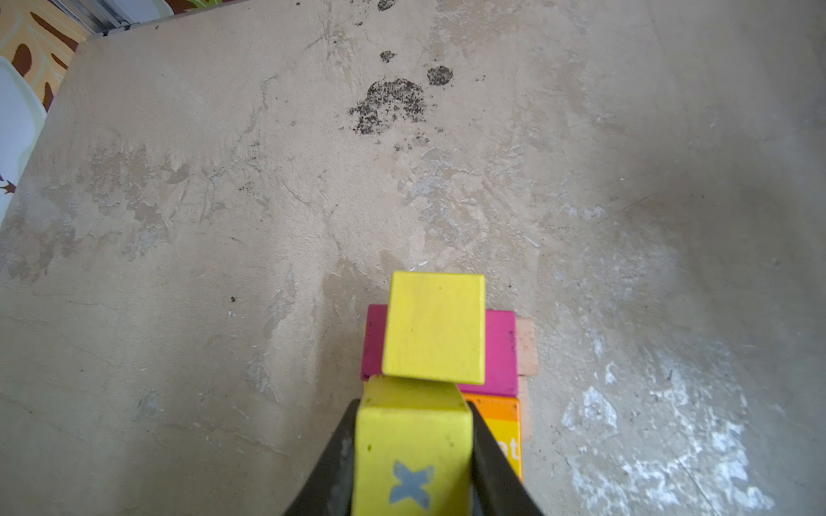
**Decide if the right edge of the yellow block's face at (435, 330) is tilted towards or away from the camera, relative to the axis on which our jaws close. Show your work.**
Normal (right, down, forward): x=-0.14, y=-0.30, z=-0.94
Line between the fingertips: x=1.00, y=0.00, z=0.02
Result: towards the camera

